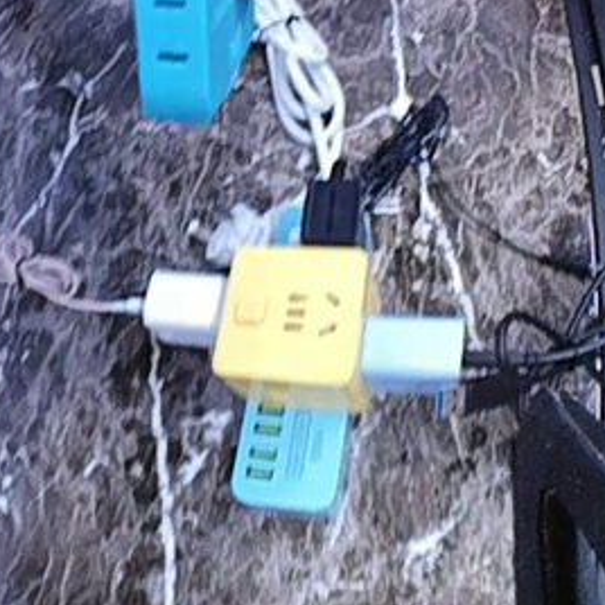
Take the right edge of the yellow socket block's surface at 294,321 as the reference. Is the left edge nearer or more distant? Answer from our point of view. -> more distant
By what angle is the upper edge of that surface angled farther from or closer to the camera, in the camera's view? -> 17 degrees farther
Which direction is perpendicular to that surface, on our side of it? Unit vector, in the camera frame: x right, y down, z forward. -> [-0.19, -0.30, -0.93]
